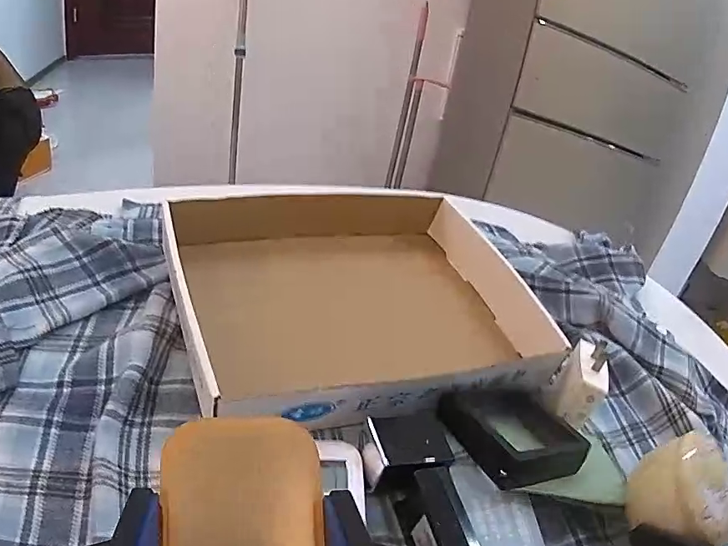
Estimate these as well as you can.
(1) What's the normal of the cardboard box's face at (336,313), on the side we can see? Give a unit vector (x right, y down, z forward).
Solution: x=0.26, y=-0.77, z=-0.58
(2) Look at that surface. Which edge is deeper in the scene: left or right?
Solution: Right.
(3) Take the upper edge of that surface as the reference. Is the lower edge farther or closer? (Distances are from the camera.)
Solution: Closer.
